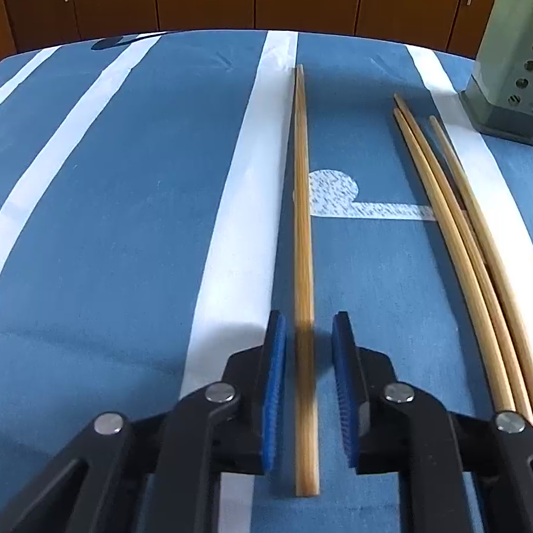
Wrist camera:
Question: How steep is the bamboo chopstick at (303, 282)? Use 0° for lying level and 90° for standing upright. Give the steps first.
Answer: Ends: lower (308, 497); upper (299, 65)
Axis, upper to lower (right, down, forward): [-0.04, 0.83, -0.55]
Up: [-0.01, -0.55, -0.83]
Result: 0 degrees

